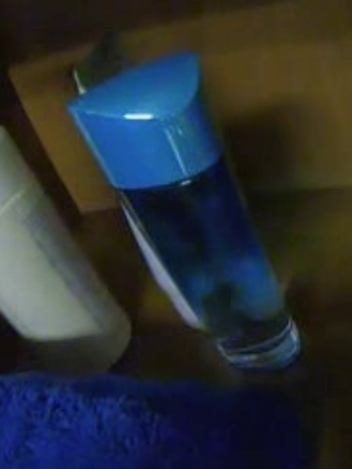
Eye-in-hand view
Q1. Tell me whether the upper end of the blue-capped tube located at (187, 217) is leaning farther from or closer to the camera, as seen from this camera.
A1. Closer.

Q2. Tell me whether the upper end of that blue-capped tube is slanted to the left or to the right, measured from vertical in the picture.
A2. Left.

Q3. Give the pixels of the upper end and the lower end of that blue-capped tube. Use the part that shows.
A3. (116, 58) and (276, 372)

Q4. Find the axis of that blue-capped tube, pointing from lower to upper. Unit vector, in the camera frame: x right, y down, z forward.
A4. (-0.39, -0.73, -0.57)

